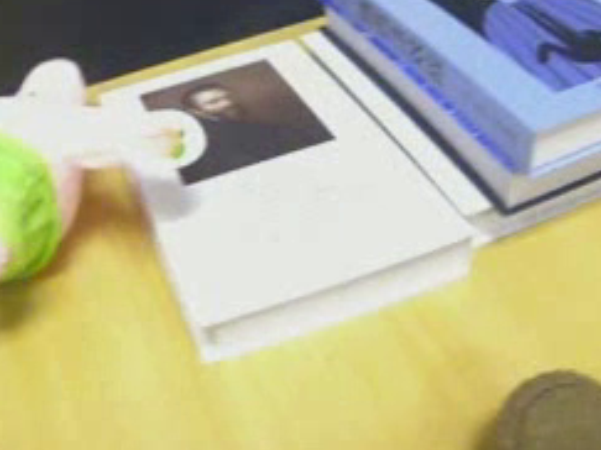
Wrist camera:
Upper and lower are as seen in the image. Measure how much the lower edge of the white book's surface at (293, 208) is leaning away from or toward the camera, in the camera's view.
46° toward
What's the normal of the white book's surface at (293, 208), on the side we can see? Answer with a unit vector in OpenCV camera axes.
[-0.07, -0.71, -0.71]
